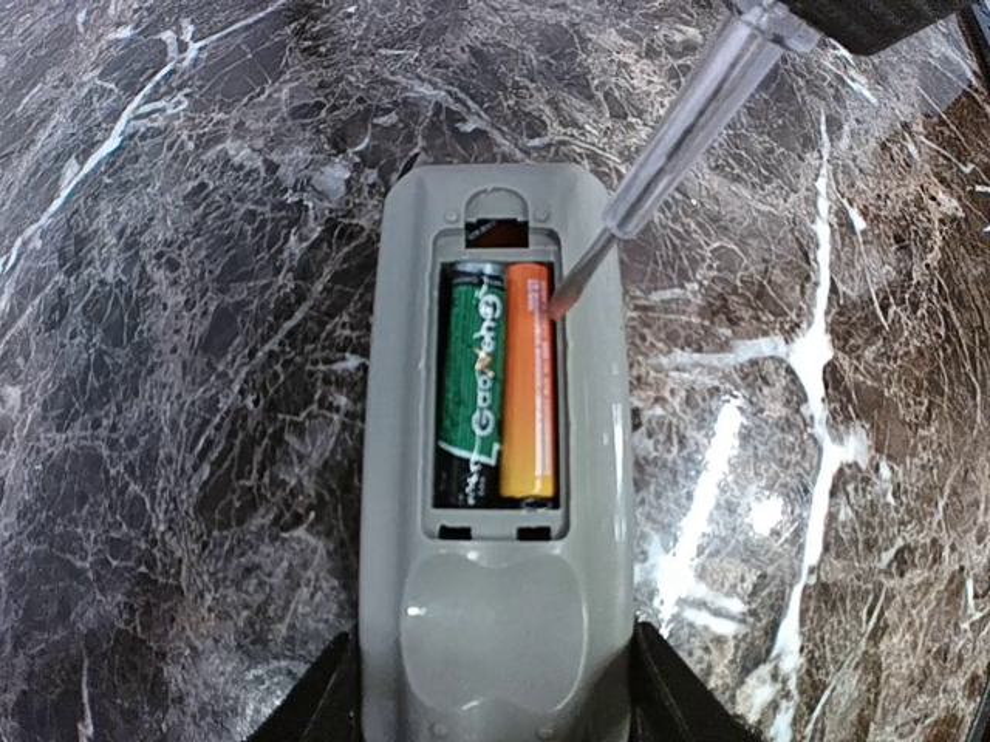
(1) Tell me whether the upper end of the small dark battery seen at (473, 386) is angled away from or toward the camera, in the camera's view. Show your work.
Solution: Ends: upper (484, 262); lower (462, 509)
Axis, lower to upper (right, down, forward): x=0.08, y=-0.96, z=0.25
Result: Away
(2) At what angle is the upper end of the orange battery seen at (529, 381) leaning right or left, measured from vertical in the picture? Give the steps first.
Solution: Ends: upper (527, 264); lower (530, 498)
Result: 1° left
